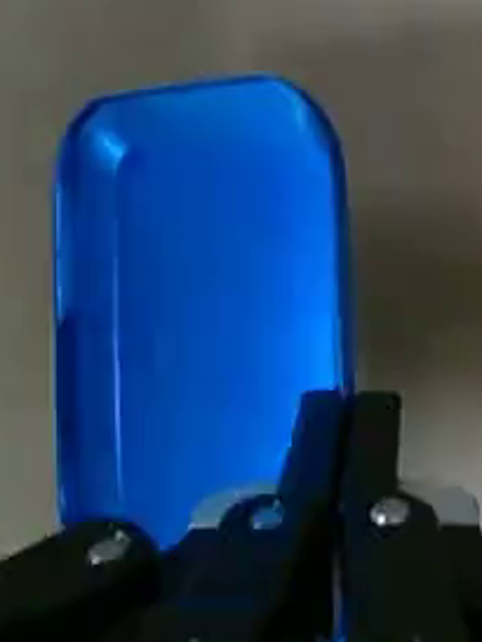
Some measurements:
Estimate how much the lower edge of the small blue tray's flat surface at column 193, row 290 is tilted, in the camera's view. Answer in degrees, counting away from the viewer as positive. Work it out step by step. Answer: Normal (right, down, forward): [-0.24, 0.13, -0.96]
Result: 6
